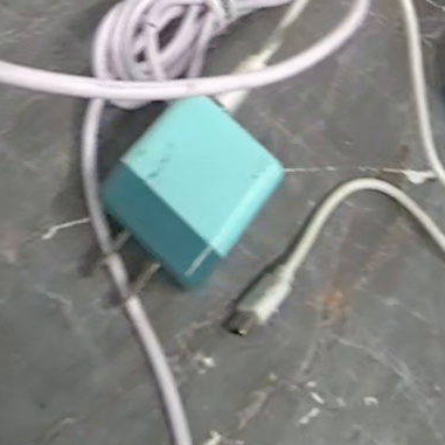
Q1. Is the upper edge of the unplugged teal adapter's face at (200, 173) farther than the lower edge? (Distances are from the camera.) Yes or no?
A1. yes

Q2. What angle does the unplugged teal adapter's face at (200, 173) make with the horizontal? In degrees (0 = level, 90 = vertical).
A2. 13 degrees

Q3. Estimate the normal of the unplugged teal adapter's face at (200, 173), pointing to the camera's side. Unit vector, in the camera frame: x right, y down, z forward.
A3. (0.11, -0.23, -0.97)

